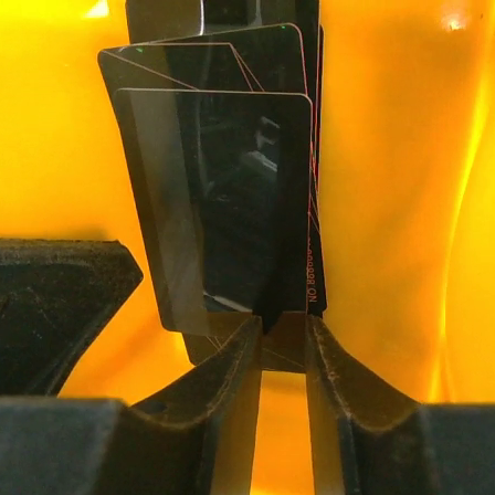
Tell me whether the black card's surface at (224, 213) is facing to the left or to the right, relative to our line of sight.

left

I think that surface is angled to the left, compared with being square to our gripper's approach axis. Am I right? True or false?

true

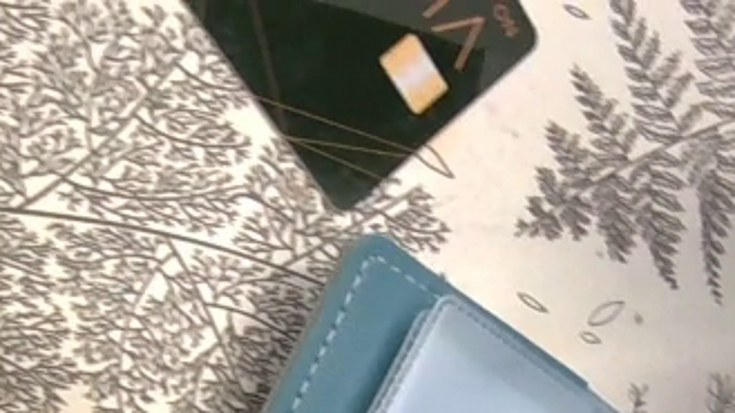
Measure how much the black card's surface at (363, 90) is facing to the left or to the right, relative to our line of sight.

right by 25 deg

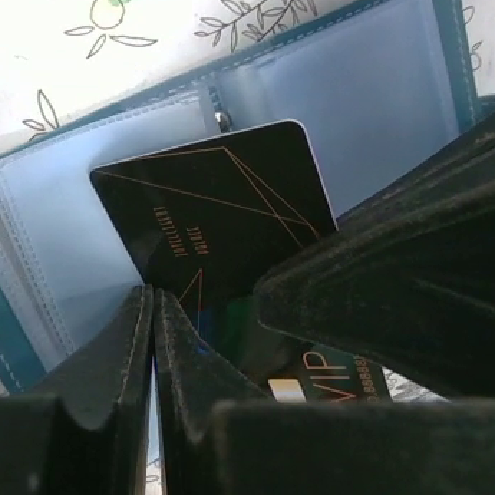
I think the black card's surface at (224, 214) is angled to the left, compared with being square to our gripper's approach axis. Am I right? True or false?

true

